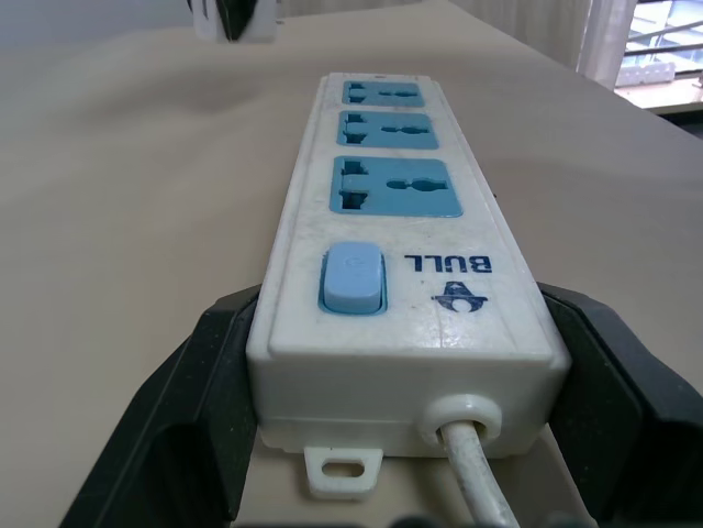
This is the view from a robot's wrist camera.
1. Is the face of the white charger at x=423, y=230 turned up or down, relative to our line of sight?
Up.
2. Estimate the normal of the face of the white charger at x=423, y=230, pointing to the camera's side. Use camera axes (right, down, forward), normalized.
x=0.01, y=-0.79, z=-0.61
